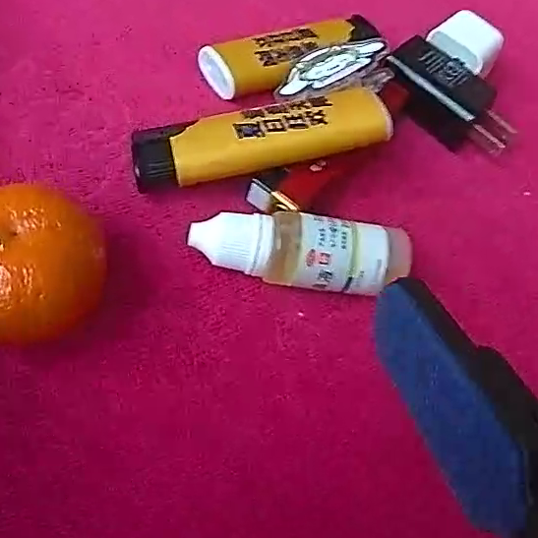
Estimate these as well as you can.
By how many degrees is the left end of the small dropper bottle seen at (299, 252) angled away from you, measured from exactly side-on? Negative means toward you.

-10

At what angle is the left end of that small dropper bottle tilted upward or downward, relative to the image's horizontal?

Upward by 8°

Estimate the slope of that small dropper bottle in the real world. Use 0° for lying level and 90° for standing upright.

5°

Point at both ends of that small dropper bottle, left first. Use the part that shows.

(186, 235) and (411, 265)

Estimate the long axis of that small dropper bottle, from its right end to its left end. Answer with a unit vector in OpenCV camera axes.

[-0.98, -0.15, -0.12]

